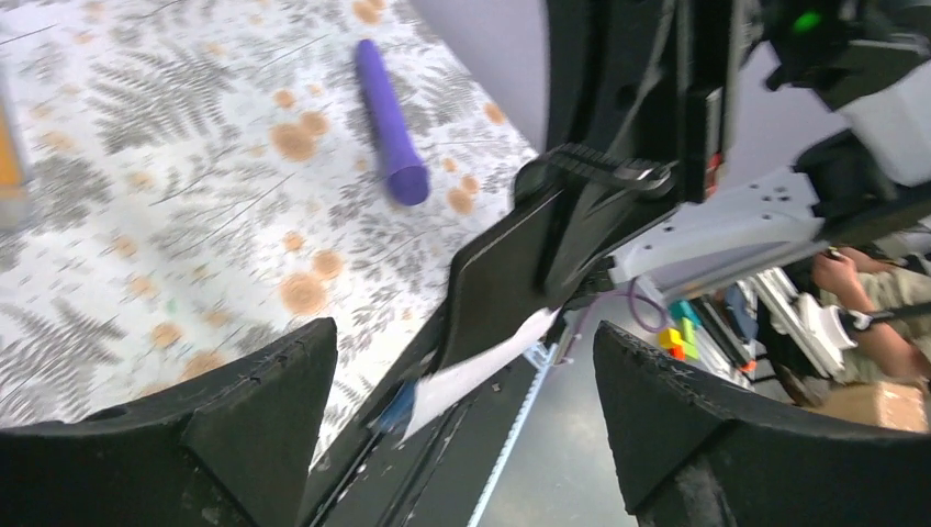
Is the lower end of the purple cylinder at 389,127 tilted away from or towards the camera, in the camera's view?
Towards
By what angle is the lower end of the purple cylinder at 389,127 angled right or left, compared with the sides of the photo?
Right by 19 degrees
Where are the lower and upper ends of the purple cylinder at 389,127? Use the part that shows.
416,204 and 361,40
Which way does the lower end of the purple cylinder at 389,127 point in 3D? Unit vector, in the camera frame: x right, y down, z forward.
x=0.32, y=0.88, z=-0.34
